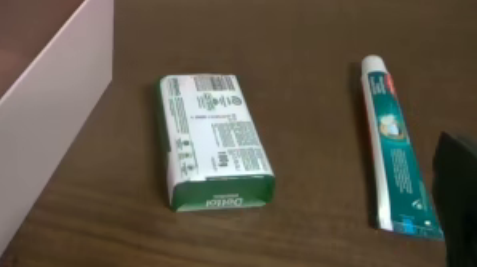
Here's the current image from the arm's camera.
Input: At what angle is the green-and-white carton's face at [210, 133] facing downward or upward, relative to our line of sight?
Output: 45° up
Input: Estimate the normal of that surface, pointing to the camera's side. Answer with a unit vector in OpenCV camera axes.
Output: x=0.12, y=-0.70, z=-0.70
